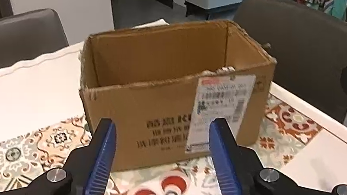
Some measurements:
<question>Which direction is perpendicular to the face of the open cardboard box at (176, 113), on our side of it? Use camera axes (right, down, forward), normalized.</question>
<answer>x=0.22, y=0.61, z=-0.76</answer>
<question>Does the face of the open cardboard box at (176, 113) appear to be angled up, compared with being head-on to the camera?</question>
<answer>no</answer>
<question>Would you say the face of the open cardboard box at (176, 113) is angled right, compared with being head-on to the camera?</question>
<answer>yes</answer>
